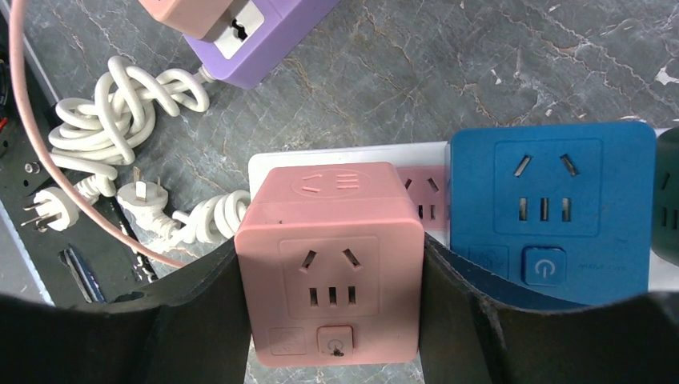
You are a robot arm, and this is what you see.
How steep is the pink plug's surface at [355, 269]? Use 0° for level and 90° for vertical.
23 degrees.
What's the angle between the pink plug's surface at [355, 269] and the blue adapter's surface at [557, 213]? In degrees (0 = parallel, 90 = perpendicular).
22 degrees.
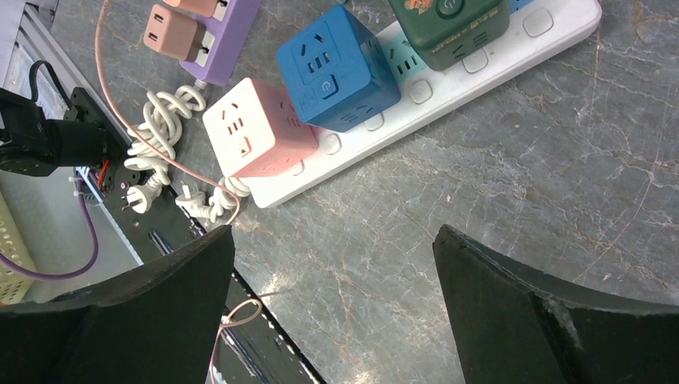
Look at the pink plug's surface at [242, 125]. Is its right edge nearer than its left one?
Yes.
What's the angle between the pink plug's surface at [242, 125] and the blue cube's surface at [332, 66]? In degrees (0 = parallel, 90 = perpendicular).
1 degree.
